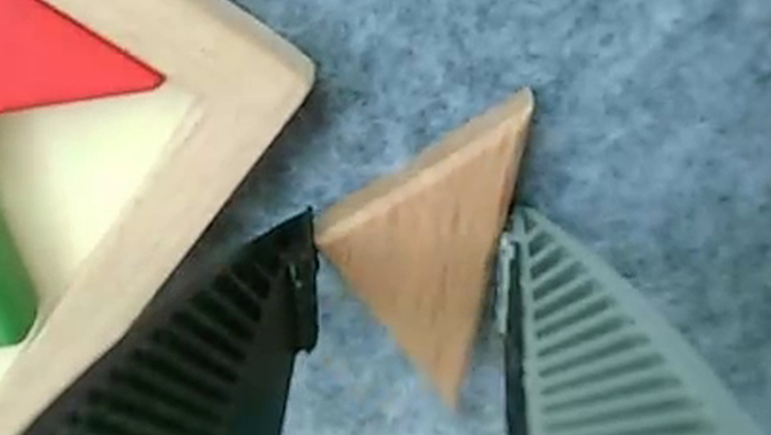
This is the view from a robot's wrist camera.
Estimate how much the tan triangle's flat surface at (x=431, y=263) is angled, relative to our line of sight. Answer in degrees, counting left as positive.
-5
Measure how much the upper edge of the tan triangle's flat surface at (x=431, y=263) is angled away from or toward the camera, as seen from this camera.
toward by 38°
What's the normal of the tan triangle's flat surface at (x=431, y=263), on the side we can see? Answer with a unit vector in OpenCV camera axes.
(0.02, 0.58, -0.82)
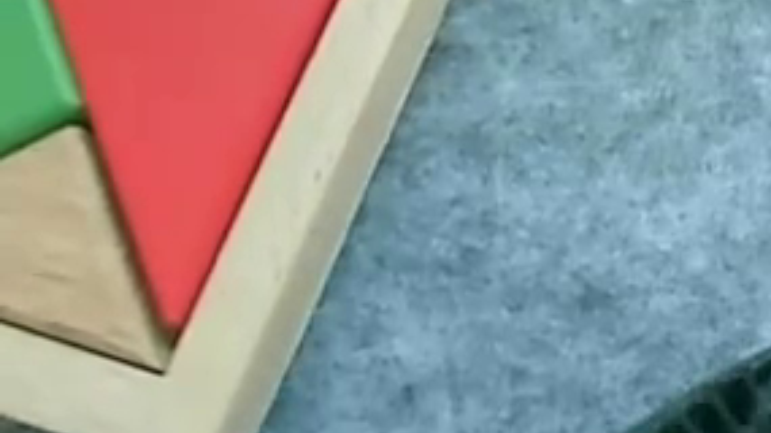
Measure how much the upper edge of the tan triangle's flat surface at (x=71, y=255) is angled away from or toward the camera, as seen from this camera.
away by 12°
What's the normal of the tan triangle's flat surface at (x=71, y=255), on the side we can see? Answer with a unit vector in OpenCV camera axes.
(-0.42, -0.20, -0.89)
